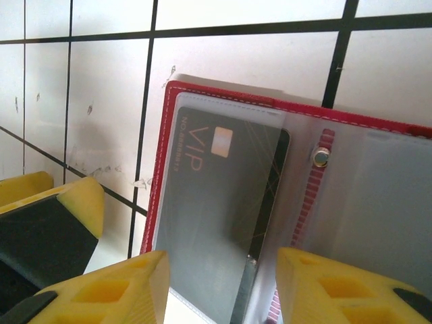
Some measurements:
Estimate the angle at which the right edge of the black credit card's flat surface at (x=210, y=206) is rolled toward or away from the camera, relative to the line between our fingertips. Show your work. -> Normal (right, down, forward): [-0.59, 0.07, -0.80]
Line between the fingertips: [1.00, -0.02, -0.01]
Result: 36 degrees toward.
